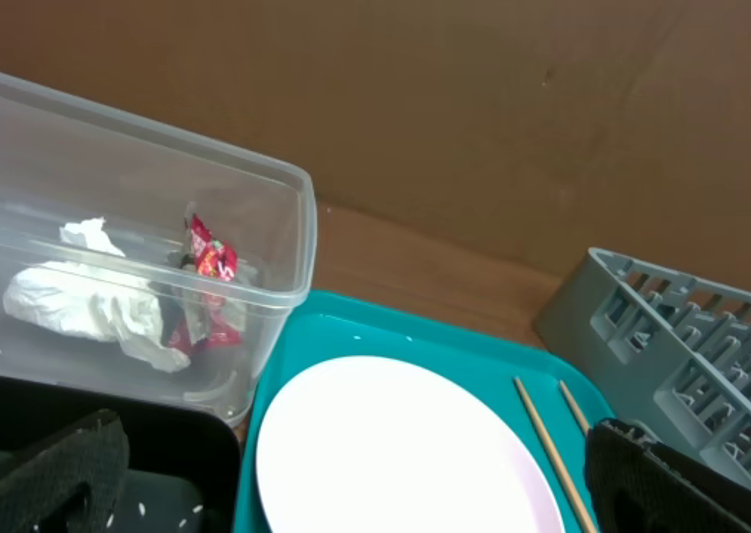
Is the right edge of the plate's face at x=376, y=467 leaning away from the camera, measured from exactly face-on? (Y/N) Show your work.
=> Normal (right, down, forward): [0.38, -0.79, -0.48]
Result: Y
